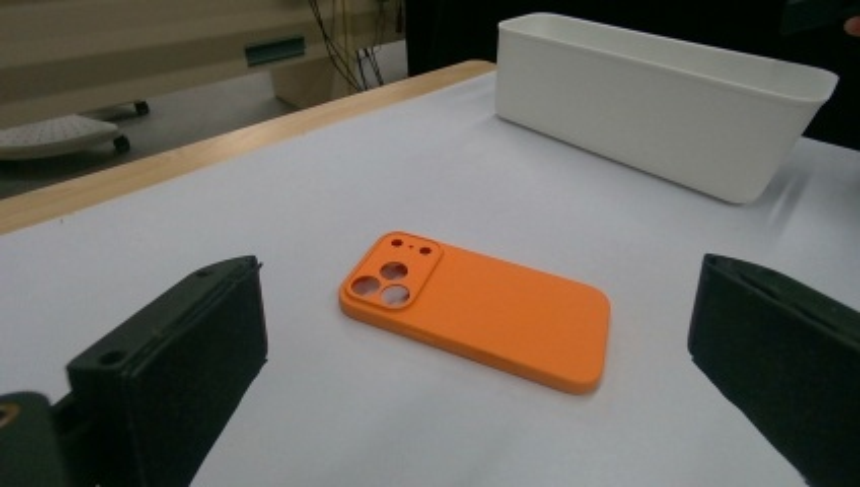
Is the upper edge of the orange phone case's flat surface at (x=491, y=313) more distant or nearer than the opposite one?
More distant.

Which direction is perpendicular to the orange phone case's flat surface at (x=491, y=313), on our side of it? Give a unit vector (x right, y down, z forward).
(0.04, -0.76, -0.65)

